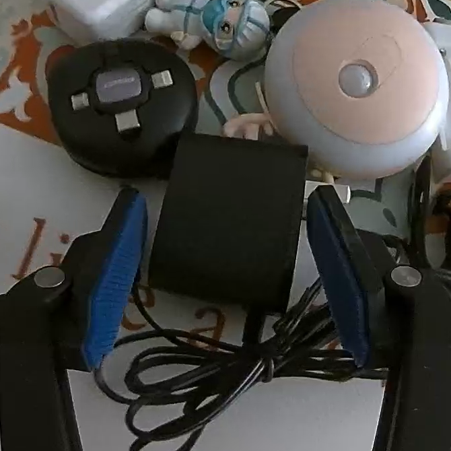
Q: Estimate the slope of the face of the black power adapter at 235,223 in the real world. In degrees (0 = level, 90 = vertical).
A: 10°
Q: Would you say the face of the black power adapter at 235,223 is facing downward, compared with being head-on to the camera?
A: no
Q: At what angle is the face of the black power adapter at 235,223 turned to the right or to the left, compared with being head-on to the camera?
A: left by 5°
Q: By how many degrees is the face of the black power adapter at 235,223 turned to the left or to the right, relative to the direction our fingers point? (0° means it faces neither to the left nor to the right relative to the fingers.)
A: left by 9°
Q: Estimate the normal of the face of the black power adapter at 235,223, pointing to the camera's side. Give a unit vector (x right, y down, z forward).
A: [-0.12, -0.16, -0.98]
